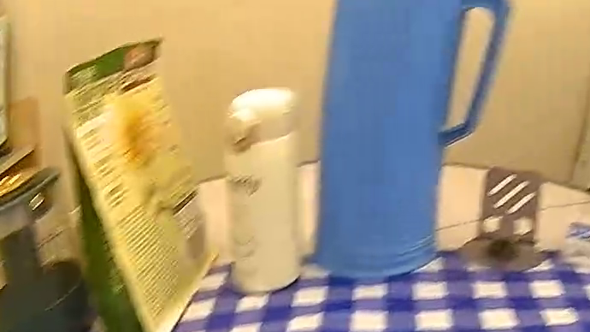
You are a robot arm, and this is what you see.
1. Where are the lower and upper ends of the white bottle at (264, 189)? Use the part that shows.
(270, 291) and (266, 88)
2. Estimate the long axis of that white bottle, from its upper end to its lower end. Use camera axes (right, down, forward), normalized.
[0.06, 0.96, 0.28]
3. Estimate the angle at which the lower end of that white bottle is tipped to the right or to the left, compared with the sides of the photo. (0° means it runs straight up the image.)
Right by 1°
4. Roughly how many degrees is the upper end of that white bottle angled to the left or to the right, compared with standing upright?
Left by 1°
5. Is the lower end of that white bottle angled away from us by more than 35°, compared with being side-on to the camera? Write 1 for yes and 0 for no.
0
